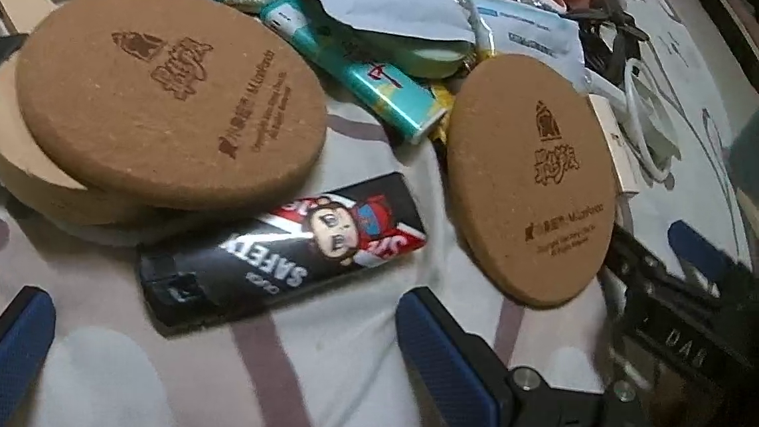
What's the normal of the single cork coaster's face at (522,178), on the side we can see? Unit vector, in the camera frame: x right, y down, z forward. [0.36, -0.16, -0.92]
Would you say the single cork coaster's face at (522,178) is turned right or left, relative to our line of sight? Right
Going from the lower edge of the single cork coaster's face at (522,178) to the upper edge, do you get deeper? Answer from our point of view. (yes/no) Yes
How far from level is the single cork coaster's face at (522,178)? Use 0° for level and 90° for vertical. 15 deg
